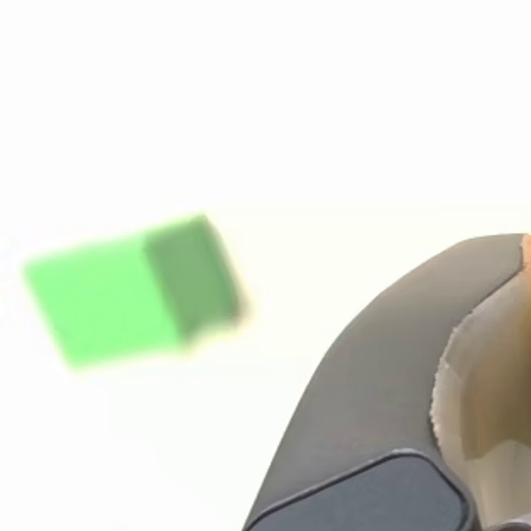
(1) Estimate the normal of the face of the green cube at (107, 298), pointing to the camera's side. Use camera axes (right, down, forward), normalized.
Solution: x=-0.39, y=0.22, z=-0.89
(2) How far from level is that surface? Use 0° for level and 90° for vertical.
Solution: 4 degrees
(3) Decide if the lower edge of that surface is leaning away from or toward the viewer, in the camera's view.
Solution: away from the viewer
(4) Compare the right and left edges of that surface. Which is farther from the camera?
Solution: the left edge
